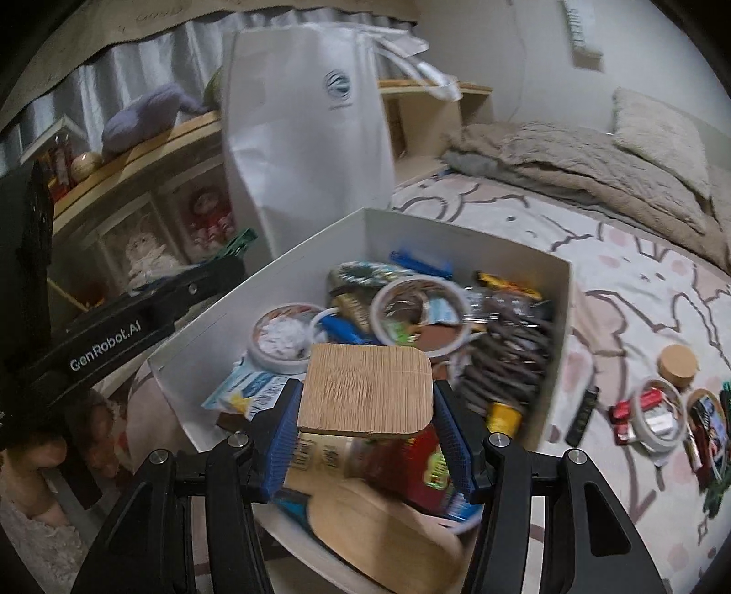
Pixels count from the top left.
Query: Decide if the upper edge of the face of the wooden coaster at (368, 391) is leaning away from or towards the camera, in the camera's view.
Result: Away
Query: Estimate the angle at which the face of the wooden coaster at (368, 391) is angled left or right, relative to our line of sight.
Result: 1° left
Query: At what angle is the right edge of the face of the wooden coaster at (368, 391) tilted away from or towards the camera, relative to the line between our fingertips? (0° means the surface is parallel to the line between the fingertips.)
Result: 2° towards
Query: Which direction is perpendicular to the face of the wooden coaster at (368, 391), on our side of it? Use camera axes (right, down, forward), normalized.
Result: (-0.03, -0.70, -0.72)
